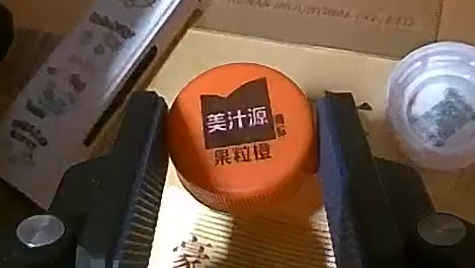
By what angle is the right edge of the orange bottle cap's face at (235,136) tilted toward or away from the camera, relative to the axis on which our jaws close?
toward the camera by 7 degrees
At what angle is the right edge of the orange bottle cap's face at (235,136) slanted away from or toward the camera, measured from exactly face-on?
toward the camera by 8 degrees
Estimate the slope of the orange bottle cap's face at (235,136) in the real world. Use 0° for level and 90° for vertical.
8 degrees
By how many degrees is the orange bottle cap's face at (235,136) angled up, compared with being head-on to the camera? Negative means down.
21
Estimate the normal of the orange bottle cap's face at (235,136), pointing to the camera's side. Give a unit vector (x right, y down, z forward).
x=-0.12, y=-0.35, z=-0.93
